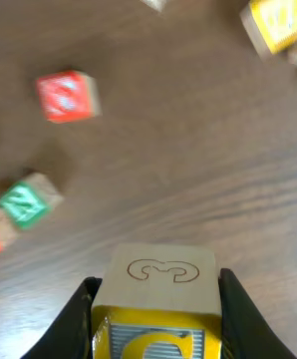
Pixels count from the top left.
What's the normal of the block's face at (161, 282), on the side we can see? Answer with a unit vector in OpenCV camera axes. (0.01, -0.93, -0.38)
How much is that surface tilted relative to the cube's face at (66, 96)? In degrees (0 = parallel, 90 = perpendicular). 83°.
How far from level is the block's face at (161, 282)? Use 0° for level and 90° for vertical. 83°.
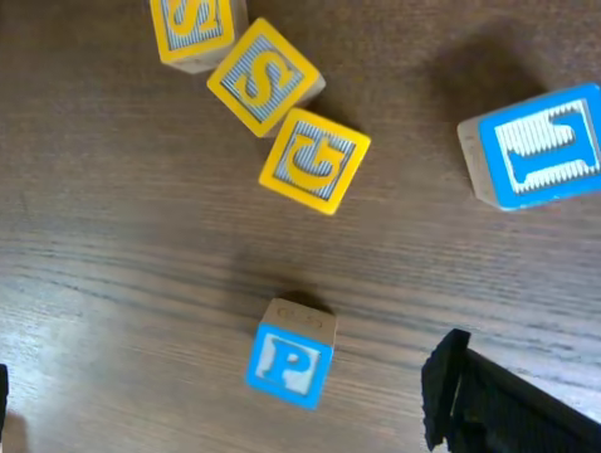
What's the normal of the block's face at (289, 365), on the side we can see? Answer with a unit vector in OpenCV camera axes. (-0.10, 0.16, -0.98)
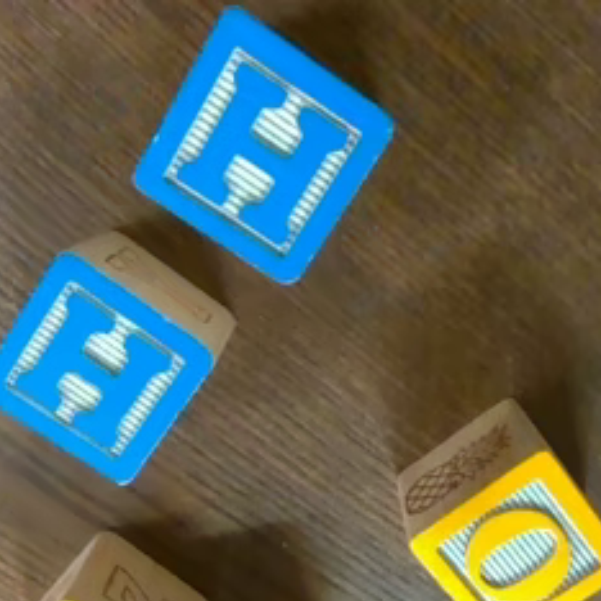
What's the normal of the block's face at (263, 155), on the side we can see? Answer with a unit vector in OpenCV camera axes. (-0.05, 0.20, -0.98)
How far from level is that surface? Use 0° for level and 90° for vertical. 1°.
